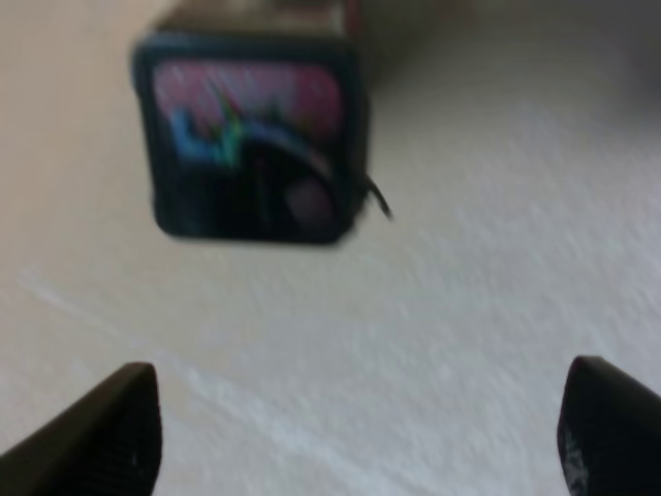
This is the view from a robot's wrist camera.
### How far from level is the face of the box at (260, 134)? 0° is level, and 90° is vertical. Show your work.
Normal (right, down, forward): (-0.03, 0.54, -0.84)
Up: (-0.03, 0.52, -0.85)
Result: 1°

